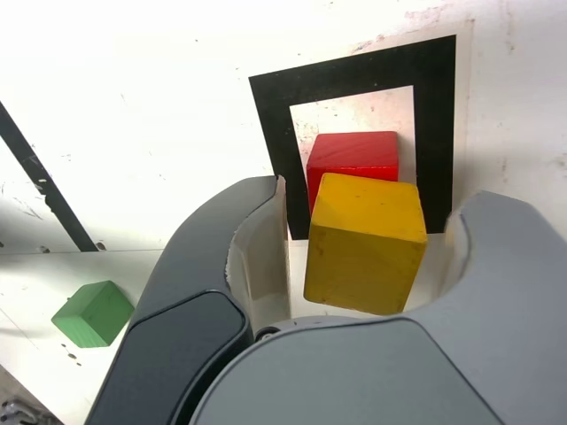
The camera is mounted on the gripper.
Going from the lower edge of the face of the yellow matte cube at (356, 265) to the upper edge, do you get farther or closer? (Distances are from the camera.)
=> Closer
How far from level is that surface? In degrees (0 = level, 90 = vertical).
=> 6 degrees
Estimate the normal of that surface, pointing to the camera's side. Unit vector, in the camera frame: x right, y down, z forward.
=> [-0.29, 0.47, -0.83]
